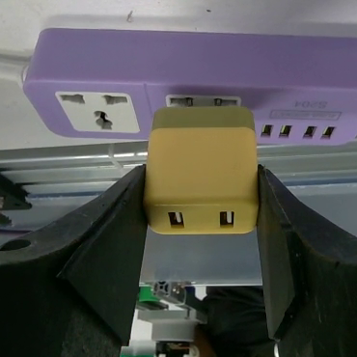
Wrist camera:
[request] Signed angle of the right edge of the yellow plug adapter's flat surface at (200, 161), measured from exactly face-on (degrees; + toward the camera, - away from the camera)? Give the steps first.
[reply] Normal (right, down, forward): [-0.09, -0.41, -0.91]
Result: 3
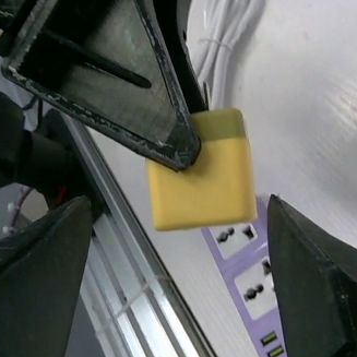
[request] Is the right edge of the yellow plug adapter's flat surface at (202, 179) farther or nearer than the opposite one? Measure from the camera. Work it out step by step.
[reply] Normal (right, down, forward): [-0.23, -0.02, -0.97]
Result: nearer
